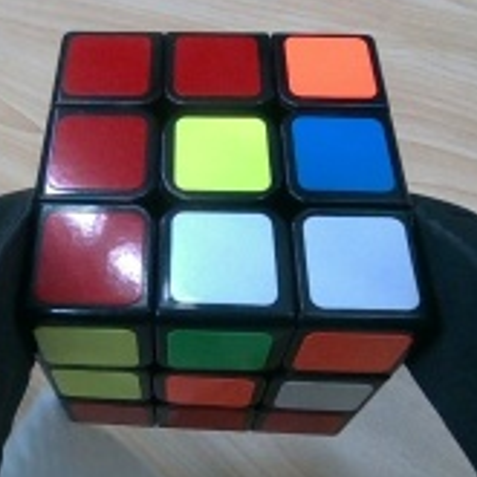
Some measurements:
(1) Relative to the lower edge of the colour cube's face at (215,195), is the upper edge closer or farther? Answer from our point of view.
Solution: farther
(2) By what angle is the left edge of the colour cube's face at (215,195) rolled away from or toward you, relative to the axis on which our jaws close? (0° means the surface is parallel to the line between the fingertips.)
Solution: 4° away
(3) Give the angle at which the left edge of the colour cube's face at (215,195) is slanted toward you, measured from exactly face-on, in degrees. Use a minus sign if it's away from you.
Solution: 2
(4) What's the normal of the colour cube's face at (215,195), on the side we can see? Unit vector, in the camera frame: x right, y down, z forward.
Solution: (0.07, -0.46, -0.89)
